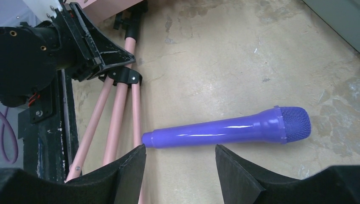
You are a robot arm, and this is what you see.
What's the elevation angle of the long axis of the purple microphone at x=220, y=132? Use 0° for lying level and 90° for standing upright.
4°
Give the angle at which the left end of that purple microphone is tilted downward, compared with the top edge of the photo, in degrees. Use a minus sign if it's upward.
6
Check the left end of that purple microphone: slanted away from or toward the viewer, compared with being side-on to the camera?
Away from the viewer
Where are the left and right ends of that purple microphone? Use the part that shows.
x=142, y=140 and x=309, y=122
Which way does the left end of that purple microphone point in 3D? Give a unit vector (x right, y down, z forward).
[-0.91, 0.17, 0.39]
